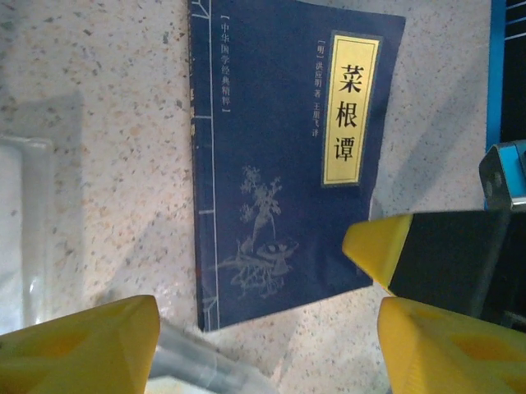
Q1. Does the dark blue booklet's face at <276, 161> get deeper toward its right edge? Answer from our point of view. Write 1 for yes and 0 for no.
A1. 1

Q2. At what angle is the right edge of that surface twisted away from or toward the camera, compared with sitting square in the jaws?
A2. Away from the camera by 31 deg.

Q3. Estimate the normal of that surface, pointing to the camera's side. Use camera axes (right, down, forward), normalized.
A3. [0.50, 0.11, -0.86]

